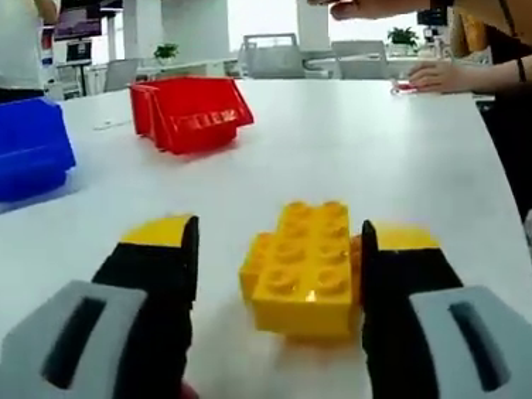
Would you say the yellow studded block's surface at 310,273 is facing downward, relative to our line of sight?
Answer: No
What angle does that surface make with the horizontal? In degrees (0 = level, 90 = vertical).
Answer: 7°
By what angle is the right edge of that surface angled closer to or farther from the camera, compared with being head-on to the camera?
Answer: 8° closer to the camera
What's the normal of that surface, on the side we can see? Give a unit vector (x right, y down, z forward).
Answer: [-0.17, -0.84, -0.51]
